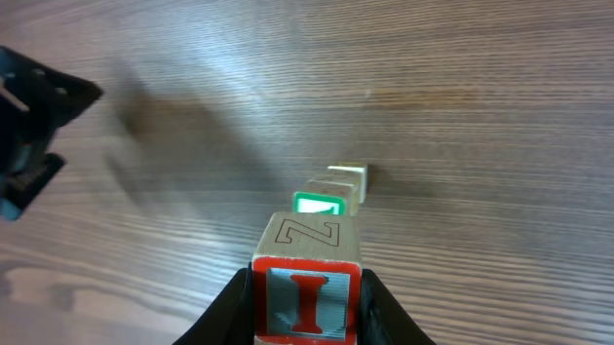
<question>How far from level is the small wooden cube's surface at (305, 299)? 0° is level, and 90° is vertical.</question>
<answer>11°</answer>
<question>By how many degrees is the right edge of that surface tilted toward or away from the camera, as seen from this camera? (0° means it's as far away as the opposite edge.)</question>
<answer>6° toward the camera</answer>
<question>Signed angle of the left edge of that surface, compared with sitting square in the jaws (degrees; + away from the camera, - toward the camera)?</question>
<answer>4</answer>
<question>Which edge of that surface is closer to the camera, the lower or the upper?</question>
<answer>the upper edge</answer>
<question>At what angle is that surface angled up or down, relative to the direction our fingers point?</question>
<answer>13° up</answer>
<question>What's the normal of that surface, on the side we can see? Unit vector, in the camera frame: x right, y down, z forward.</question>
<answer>[-0.09, 0.21, -0.97]</answer>
